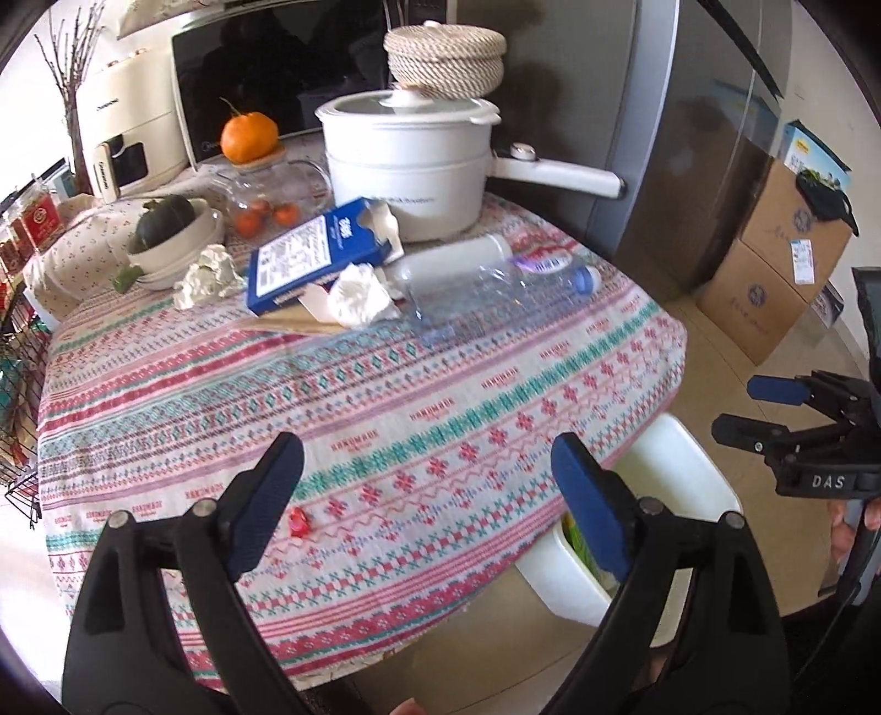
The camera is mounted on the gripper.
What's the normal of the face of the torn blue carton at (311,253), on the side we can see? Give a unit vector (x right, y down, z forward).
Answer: [-0.17, -0.34, -0.93]
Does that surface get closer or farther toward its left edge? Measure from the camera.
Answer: farther
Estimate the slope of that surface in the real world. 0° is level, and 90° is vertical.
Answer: 22 degrees
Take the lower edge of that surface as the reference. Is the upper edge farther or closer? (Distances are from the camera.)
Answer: farther
